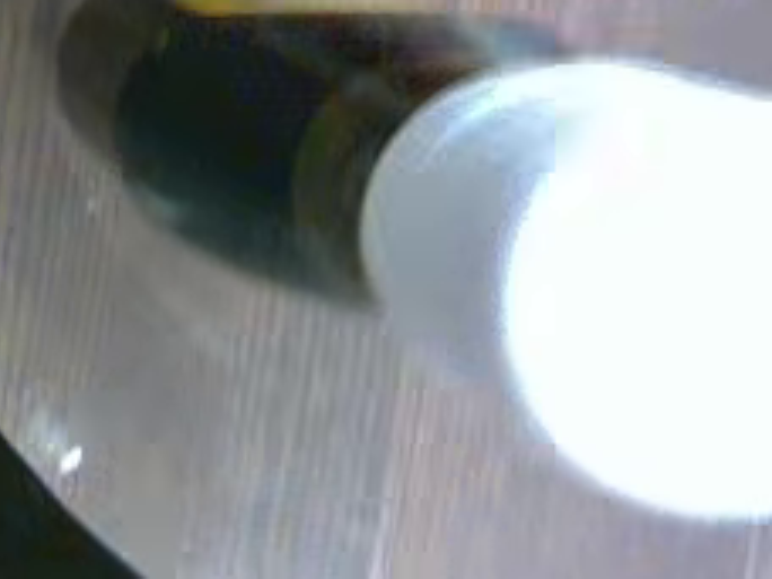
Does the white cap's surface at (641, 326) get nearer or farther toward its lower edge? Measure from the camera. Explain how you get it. Normal (right, down, forward): x=0.43, y=0.16, z=-0.89
Result: Farther.
